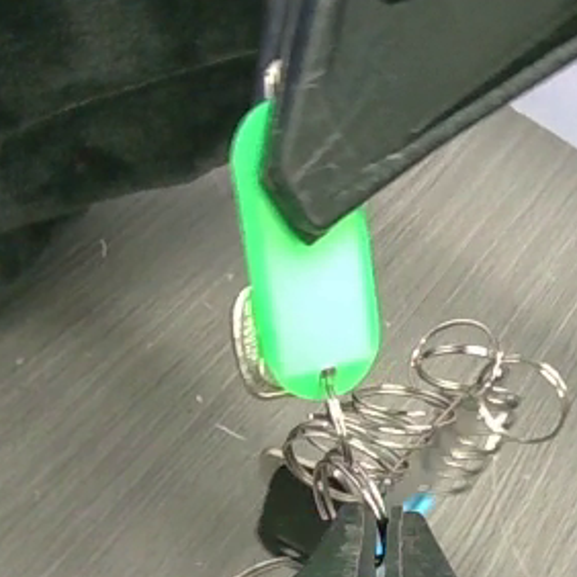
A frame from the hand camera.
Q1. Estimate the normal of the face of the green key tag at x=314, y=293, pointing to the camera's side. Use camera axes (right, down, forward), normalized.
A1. (0.39, 0.03, -0.92)

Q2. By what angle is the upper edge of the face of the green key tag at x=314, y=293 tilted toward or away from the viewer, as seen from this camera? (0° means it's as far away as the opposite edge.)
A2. 3° toward the viewer

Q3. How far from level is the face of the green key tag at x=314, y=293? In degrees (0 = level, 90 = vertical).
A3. 43°

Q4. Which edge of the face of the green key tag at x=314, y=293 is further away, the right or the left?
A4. The right edge

